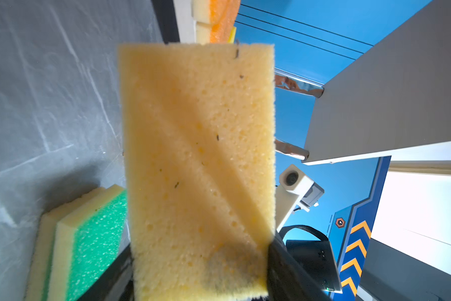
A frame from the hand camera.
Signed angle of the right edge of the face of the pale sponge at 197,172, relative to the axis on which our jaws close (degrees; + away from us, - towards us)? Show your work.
Normal (right, down, forward): (0.21, 0.09, -0.97)
Line between the fingertips: (0.99, 0.00, 0.14)
Result: 5
